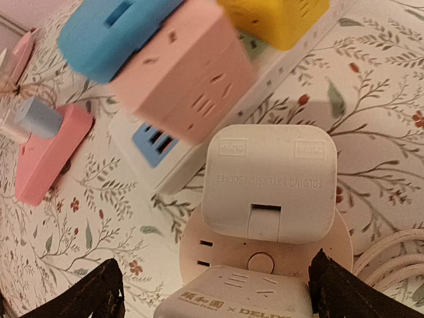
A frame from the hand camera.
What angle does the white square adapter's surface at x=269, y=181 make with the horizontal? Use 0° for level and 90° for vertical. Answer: 5 degrees.
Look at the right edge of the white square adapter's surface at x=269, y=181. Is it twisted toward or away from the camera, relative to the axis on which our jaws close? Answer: Toward.
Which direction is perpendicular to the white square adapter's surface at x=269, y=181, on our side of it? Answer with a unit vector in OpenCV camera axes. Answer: (-0.37, -0.10, -0.92)
